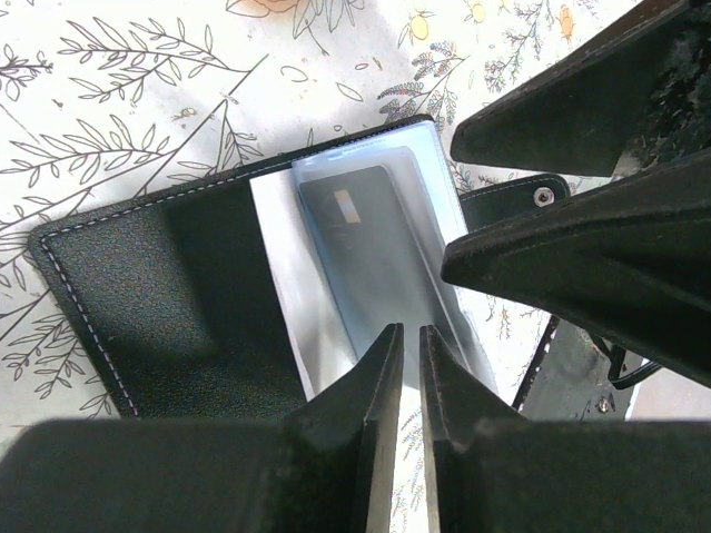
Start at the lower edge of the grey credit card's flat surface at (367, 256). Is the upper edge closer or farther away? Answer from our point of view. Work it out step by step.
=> Normal (right, down, forward): x=-0.66, y=0.39, z=-0.65
Result: Closer.
